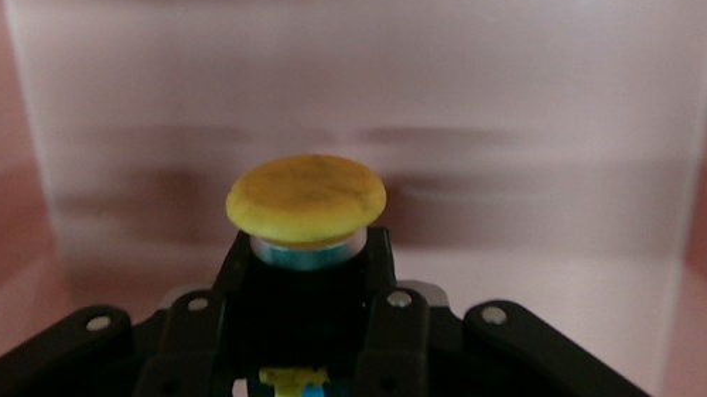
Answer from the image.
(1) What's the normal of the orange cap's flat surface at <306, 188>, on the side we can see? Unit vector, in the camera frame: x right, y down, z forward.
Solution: (-0.03, -0.84, -0.55)
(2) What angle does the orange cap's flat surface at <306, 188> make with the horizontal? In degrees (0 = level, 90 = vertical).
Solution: 89°.
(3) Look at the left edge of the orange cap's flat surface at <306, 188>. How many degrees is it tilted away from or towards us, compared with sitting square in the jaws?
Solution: 1° away.
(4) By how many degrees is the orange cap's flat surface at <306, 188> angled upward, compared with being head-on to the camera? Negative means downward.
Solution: 58
